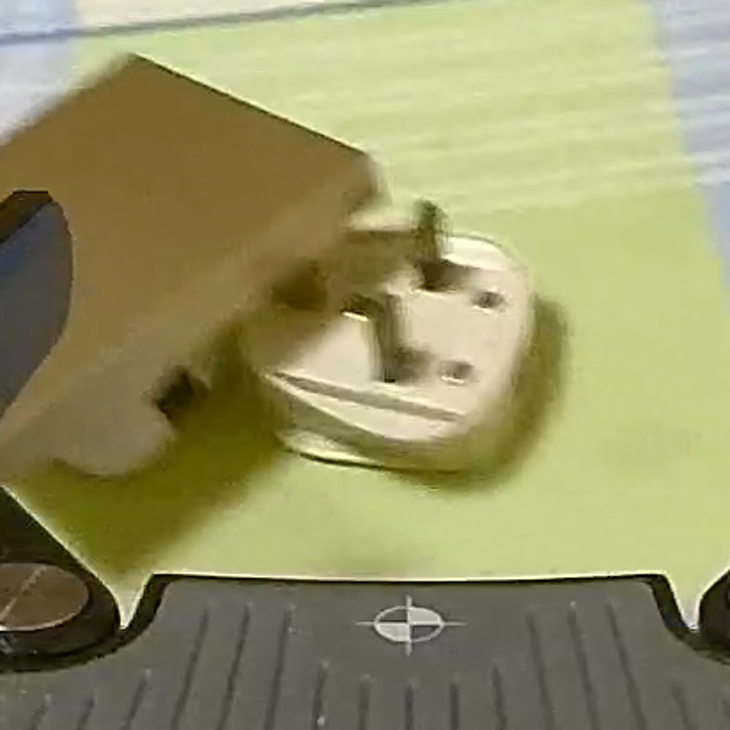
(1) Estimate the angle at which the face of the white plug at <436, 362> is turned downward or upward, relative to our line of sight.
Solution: up by 33 deg
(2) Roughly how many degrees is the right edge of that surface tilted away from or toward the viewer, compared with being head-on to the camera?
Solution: toward by 7 deg
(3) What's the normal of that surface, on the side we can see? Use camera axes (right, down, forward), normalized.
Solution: x=-0.14, y=-0.54, z=-0.83
